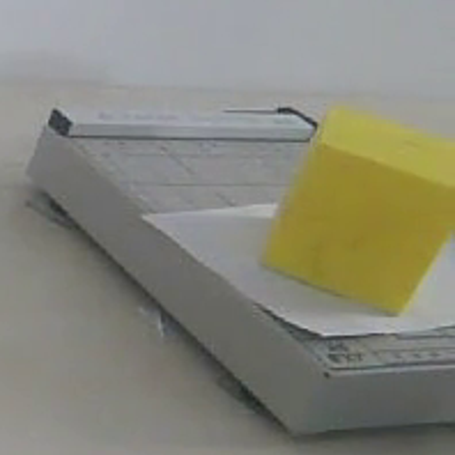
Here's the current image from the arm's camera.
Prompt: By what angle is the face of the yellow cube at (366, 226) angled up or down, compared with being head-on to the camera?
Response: down by 18°

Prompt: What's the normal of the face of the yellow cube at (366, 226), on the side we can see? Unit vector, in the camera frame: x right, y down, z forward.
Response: [-0.30, 0.30, -0.91]

